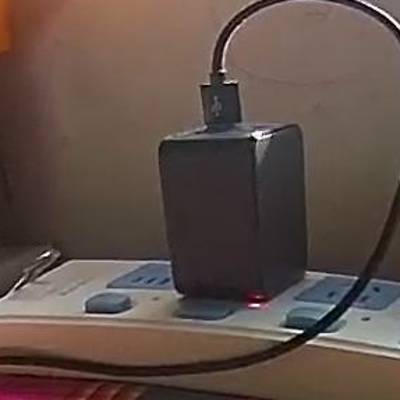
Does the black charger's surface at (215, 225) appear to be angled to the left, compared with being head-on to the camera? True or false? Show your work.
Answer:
Normal (right, down, forward): [-0.41, 0.26, -0.87]
Result: true
